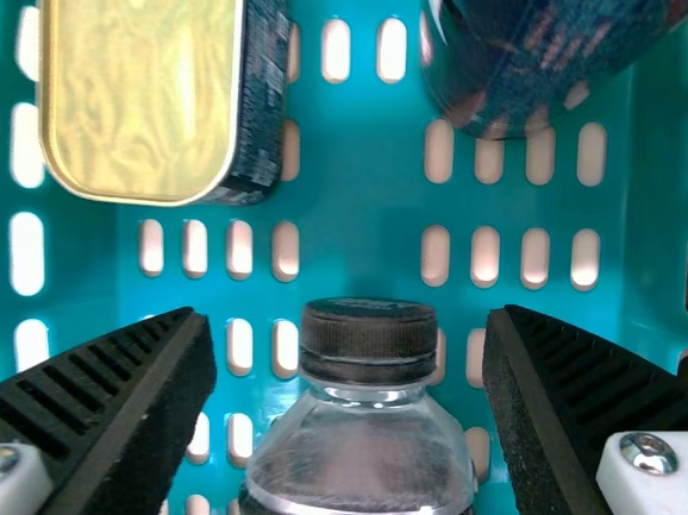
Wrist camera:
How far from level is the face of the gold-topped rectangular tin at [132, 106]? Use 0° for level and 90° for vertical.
1 deg
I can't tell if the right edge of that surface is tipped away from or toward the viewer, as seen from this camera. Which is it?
Toward
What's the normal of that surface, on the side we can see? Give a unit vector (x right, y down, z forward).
x=-0.14, y=0.04, z=-0.99
